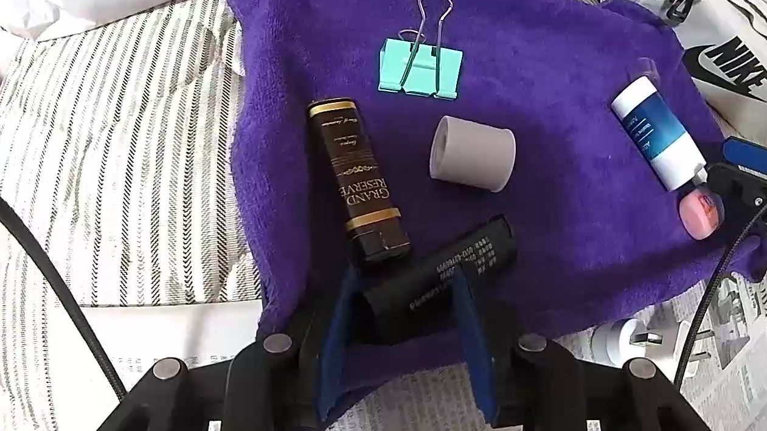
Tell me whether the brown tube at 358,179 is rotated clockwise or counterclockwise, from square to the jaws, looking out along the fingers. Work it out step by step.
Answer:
Ends: upper 329,97; lower 389,260
Axis, lower to upper (right, down, forward): (-0.34, -0.89, 0.29)
Fingers: (0.04, -0.36, 0.93)
Result: Counterclockwise.
